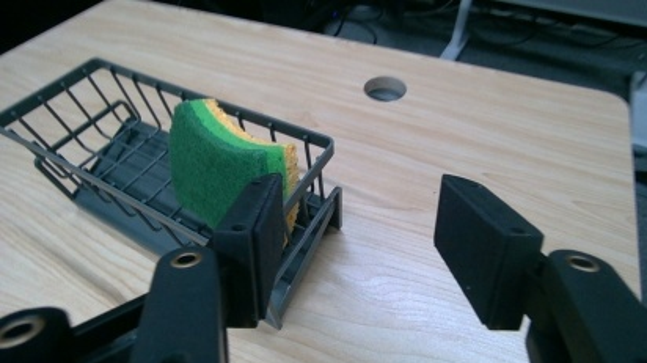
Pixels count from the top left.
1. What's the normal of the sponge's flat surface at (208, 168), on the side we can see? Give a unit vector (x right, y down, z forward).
x=-0.62, y=0.17, z=-0.76
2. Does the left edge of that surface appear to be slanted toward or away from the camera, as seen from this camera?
Away.
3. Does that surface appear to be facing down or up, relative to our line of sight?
Down.
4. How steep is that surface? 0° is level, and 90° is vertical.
58°.
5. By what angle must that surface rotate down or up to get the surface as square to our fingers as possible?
Turn it 4° down.
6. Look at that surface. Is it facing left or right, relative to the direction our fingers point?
Left.
